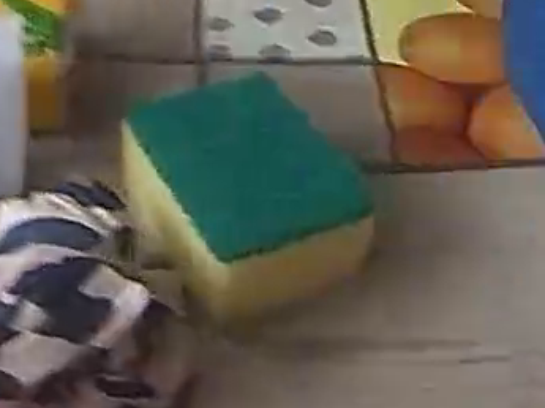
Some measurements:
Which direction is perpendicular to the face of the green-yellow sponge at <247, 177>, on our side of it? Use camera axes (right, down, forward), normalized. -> x=0.06, y=-0.69, z=-0.72
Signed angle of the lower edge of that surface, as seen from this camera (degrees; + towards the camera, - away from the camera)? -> 45
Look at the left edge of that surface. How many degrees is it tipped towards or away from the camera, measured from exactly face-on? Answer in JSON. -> {"direction": "towards", "degrees": 3}
